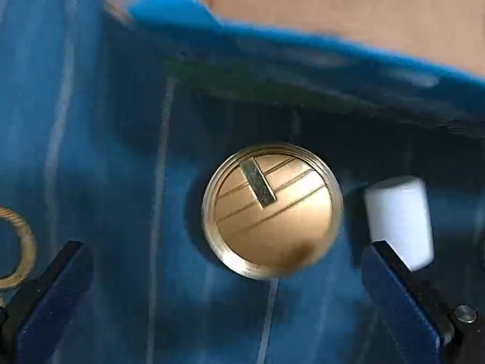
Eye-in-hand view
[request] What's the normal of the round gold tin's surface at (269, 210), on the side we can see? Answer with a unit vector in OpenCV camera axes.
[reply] [-0.02, 0.07, -1.00]
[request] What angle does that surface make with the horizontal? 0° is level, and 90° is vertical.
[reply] 4°
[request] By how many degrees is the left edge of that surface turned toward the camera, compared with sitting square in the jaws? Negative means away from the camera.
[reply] -4
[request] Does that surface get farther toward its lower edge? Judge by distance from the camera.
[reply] Yes
